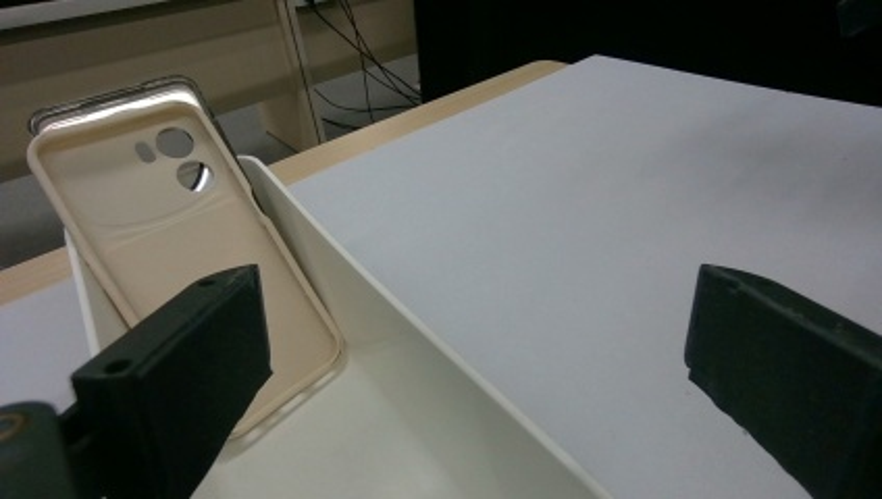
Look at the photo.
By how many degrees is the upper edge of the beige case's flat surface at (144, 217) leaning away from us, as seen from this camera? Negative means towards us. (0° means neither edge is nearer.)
15
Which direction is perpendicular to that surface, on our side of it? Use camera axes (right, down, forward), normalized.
x=0.53, y=-0.21, z=-0.83
